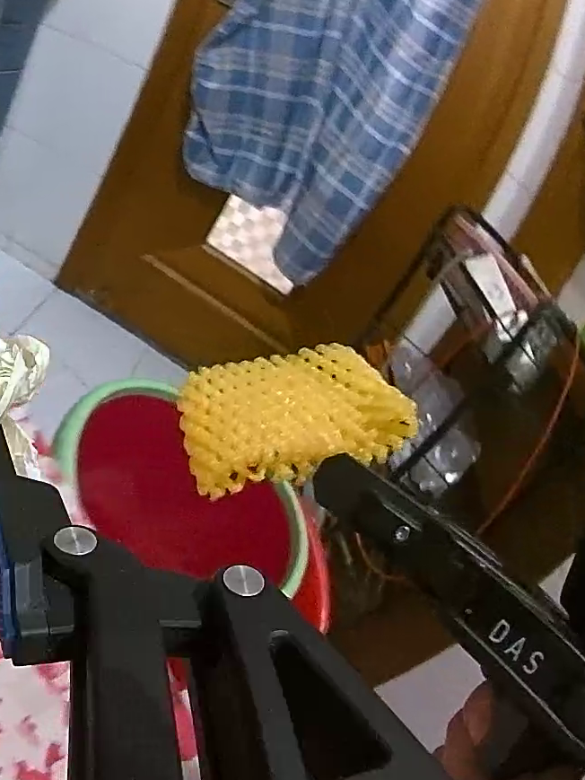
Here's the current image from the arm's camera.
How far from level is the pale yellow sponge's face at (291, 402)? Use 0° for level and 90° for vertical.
32 degrees
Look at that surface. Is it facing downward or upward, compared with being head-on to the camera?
up
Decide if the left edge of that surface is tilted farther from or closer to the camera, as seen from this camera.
closer
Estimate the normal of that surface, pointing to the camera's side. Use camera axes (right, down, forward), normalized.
x=0.11, y=-0.74, z=-0.66
